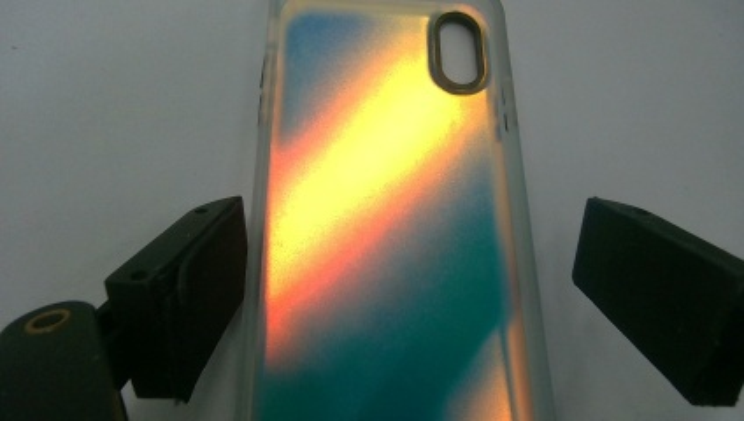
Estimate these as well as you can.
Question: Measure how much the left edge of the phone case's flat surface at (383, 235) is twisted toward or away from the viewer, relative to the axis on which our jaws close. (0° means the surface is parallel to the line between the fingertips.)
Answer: toward the viewer by 6°

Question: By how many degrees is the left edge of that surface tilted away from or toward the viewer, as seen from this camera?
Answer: toward the viewer by 8°

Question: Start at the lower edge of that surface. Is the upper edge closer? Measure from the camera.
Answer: no

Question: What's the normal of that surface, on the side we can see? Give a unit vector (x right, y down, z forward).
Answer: x=0.10, y=-0.28, z=-0.95

